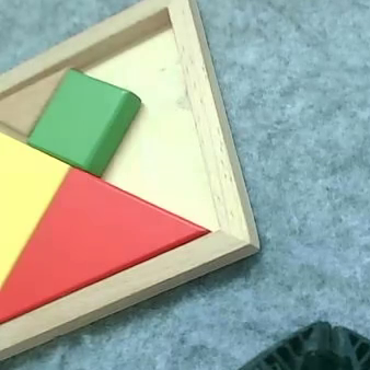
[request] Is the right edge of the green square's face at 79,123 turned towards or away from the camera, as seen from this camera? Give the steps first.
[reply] Normal (right, down, forward): (-0.53, -0.35, -0.77)
Result: Towards
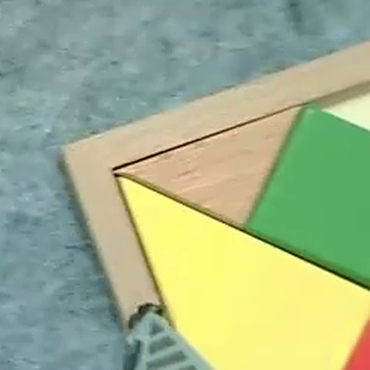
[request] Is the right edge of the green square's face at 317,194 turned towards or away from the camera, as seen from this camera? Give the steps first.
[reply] Normal (right, down, forward): (0.23, -0.05, -0.97)
Result: Away
